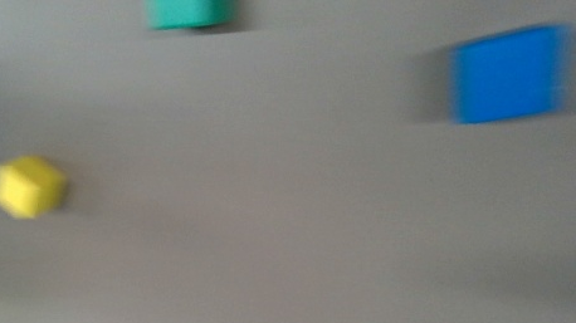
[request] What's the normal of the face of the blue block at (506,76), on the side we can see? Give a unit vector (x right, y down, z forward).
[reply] x=-0.31, y=0.22, z=-0.92
